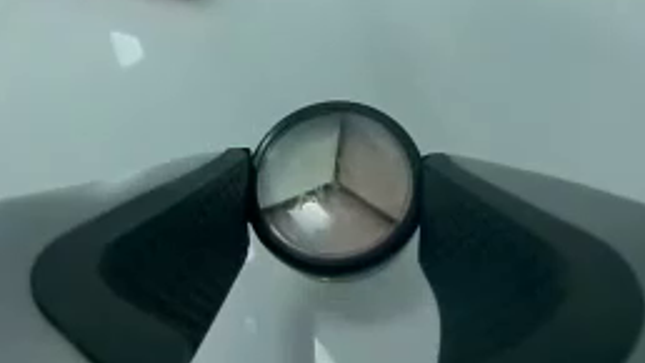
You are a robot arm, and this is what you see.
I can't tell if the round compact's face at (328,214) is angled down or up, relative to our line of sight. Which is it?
down
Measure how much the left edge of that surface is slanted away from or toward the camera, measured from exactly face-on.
11 deg away
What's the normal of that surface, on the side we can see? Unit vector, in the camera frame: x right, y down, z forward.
[-0.20, 0.07, -0.98]
